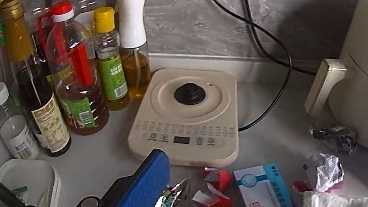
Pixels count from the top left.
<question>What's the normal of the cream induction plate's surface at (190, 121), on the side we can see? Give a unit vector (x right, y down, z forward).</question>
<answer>[-0.04, -0.76, -0.65]</answer>
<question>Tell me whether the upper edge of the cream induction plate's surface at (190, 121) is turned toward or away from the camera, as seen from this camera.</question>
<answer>Away</answer>
